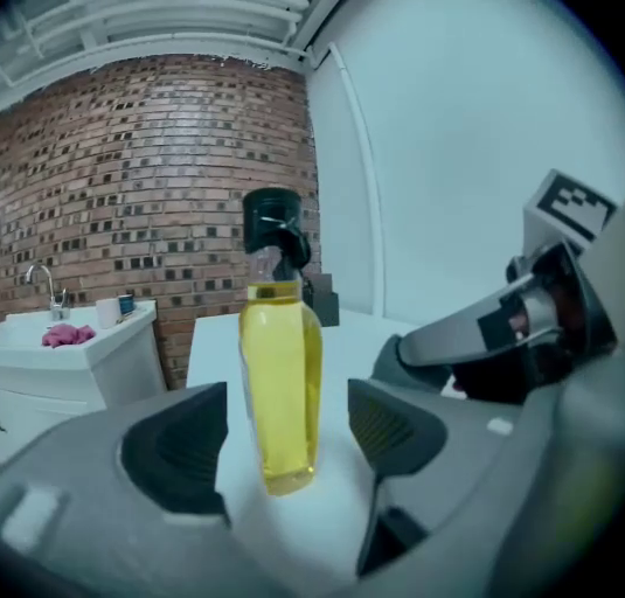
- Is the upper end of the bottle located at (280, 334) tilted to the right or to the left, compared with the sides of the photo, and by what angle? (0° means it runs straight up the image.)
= to the left by 2 deg
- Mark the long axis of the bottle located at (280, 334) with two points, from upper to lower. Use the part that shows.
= (275, 188) and (287, 494)
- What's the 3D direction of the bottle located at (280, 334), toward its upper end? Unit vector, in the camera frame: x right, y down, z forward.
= (-0.04, -1.00, 0.02)
